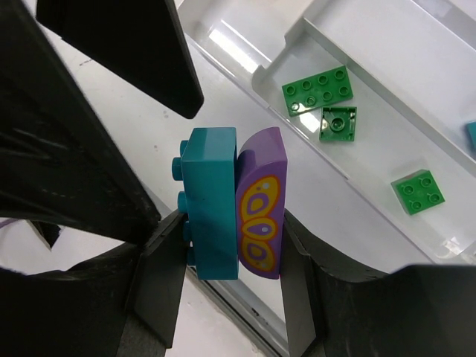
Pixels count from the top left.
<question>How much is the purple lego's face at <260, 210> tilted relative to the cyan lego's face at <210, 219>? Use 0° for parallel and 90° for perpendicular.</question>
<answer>1 degree.</answer>
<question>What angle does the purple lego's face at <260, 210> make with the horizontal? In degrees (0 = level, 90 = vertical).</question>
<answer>27 degrees.</answer>
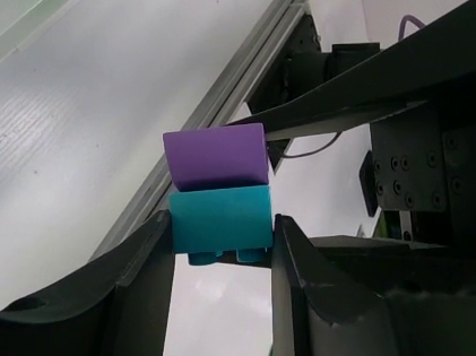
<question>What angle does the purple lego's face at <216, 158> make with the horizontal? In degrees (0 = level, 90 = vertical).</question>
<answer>57 degrees.</answer>
